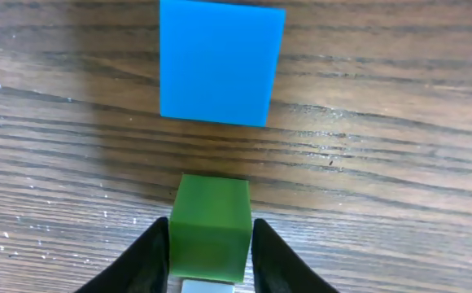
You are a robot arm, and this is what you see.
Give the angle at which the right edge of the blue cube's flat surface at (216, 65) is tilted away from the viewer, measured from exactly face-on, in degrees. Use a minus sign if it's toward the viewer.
-4

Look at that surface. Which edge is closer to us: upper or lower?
the upper edge

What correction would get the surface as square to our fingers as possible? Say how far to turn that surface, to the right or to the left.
turn it to the right by 4 deg

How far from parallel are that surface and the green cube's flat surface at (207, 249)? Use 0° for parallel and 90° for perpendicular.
6 deg

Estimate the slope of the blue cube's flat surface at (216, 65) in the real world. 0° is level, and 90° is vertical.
1 deg

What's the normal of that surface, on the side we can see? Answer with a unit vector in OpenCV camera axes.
(0.00, 0.43, -0.90)

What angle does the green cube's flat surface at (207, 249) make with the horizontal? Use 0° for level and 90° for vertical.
6 deg

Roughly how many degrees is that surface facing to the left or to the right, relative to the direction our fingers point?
to the left by 4 deg

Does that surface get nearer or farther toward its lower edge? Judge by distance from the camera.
farther

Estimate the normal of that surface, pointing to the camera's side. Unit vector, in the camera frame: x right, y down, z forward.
(0.00, 0.33, -0.94)

